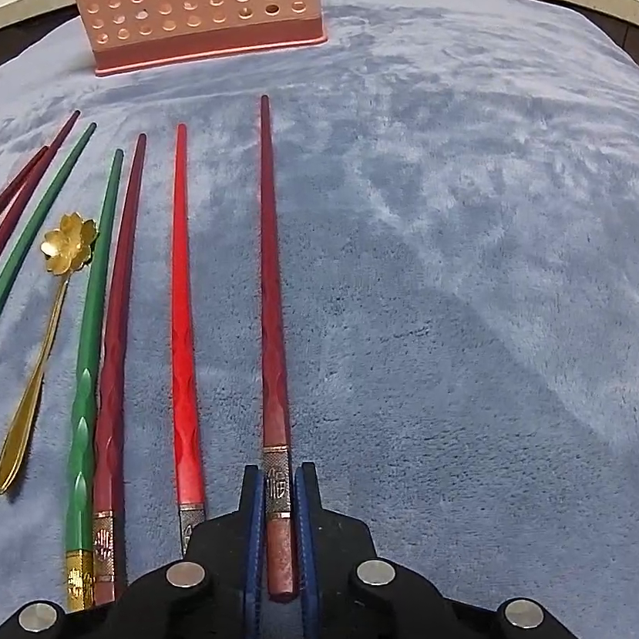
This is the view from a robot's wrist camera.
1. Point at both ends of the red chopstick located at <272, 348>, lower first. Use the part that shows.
<282, 601> and <264, 95>
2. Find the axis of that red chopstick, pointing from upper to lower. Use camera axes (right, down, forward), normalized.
(0.09, 0.79, -0.61)
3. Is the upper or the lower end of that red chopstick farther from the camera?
Upper
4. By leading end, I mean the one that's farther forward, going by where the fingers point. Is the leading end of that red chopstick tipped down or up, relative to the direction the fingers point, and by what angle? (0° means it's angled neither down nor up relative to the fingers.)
Up by 42 degrees
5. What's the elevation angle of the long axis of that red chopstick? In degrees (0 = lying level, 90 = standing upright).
1 degree
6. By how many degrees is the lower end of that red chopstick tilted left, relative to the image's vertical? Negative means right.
-2
